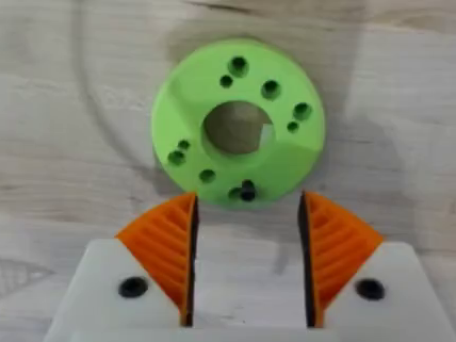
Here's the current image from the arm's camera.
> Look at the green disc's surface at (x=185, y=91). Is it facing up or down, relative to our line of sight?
Down.
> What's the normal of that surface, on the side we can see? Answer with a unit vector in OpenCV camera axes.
(-0.04, 0.45, -0.89)
